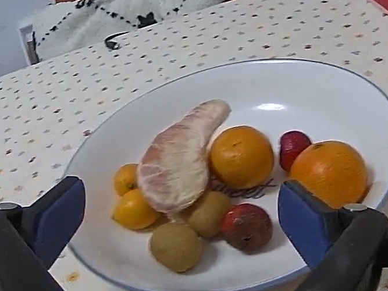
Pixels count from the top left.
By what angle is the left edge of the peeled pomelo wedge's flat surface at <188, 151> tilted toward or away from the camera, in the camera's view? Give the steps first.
Normal (right, down, forward): [-0.12, -0.70, -0.70]
Result: away from the camera by 10°
